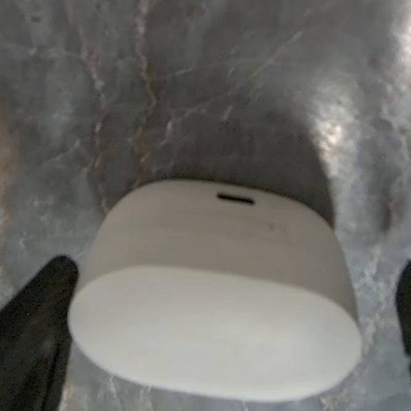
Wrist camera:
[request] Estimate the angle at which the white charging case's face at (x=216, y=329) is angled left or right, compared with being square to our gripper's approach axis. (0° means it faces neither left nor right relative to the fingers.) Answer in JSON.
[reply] {"direction": "left", "degrees": 3}
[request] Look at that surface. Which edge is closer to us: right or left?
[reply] The right edge.
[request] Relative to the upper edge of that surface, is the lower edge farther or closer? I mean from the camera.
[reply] Farther.
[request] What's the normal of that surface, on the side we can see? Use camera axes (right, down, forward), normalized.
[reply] [-0.11, 0.67, -0.73]
